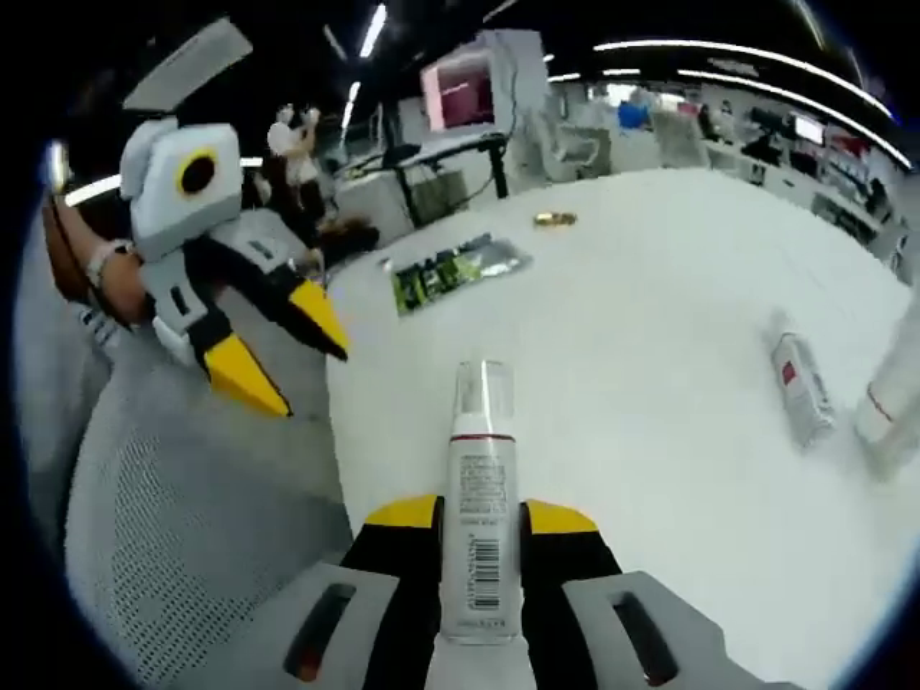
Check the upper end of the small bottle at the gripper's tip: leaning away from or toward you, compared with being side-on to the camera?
away from me
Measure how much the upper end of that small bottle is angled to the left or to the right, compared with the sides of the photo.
to the right by 2°
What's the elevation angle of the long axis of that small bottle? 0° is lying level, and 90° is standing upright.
2°
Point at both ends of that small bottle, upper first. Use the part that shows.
(485, 361) and (476, 643)
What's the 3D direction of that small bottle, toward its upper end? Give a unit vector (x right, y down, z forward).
x=0.08, y=-0.71, z=0.70
